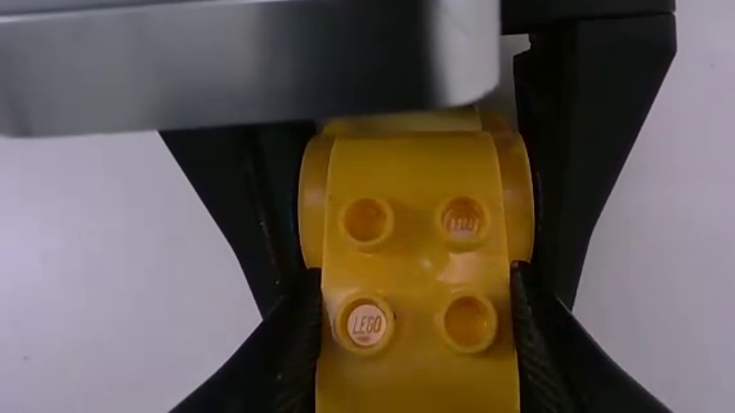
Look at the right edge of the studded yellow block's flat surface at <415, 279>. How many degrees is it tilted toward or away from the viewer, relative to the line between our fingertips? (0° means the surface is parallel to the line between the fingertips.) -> 0°
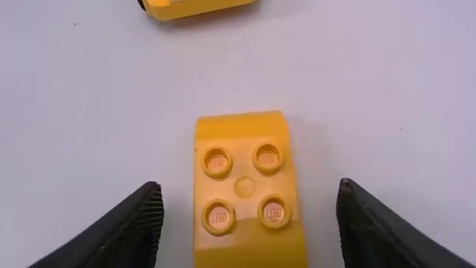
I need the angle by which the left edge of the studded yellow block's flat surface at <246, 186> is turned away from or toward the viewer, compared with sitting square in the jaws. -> 2° away
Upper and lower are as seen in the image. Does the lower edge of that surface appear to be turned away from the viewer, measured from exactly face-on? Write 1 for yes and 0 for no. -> 0
